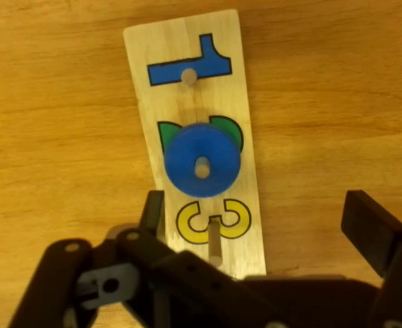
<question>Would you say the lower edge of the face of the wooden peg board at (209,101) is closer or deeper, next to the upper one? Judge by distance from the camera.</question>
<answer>Deeper</answer>
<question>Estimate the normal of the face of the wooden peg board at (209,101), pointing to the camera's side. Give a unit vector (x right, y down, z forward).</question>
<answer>x=0.00, y=0.35, z=-0.94</answer>
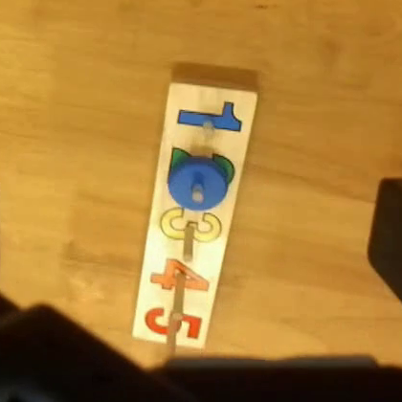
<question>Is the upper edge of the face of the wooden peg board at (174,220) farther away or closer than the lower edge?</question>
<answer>Closer</answer>
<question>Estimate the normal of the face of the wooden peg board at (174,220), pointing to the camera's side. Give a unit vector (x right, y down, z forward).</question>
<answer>x=-0.02, y=0.57, z=-0.82</answer>
